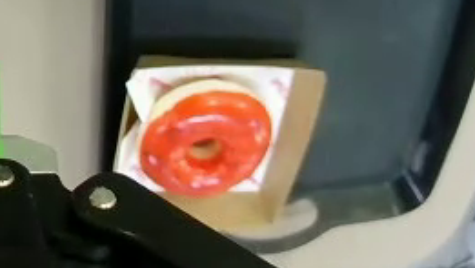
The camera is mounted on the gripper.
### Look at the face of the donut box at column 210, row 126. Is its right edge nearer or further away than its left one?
further away

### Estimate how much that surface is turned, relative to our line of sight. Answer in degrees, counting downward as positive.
35

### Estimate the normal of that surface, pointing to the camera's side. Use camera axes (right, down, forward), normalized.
(0.28, 0.56, -0.78)

